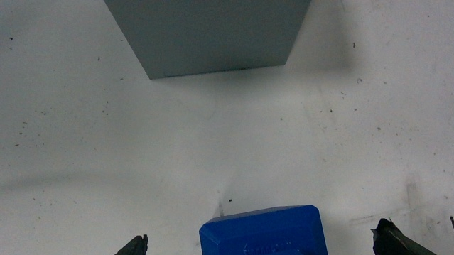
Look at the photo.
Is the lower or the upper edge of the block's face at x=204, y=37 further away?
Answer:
Lower
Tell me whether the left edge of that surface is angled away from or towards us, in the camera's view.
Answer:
Towards
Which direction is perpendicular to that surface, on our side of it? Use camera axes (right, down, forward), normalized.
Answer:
x=0.14, y=0.95, z=-0.28
